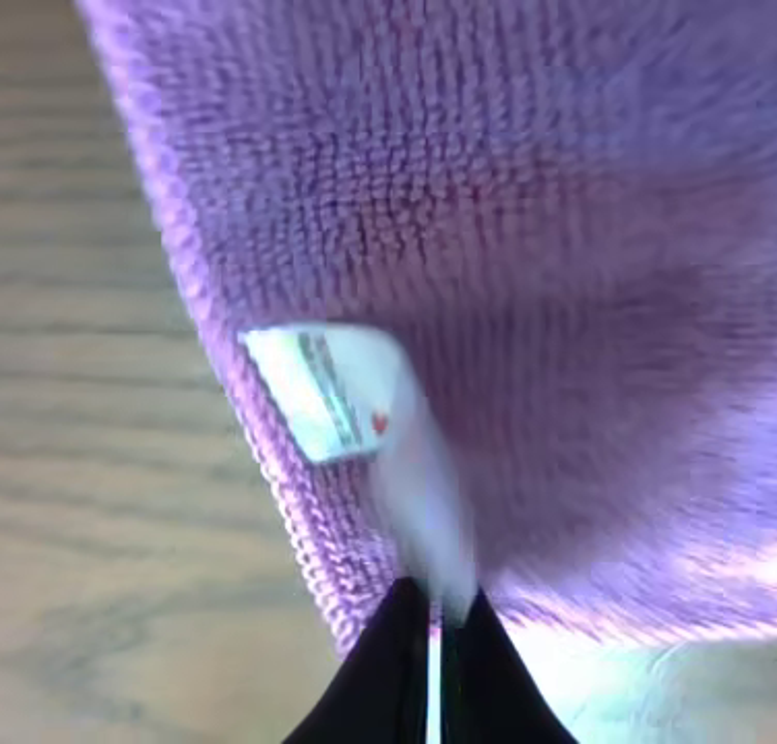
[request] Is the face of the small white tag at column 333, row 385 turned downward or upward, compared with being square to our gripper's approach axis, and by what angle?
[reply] 6 deg down
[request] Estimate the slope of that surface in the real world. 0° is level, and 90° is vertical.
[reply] 1 deg
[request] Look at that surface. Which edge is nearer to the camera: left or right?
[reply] Right
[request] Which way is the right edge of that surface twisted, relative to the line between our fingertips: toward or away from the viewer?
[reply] Toward
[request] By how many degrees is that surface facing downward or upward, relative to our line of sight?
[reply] 34 deg down
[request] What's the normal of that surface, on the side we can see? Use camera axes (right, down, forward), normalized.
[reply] (-0.22, 0.52, -0.82)
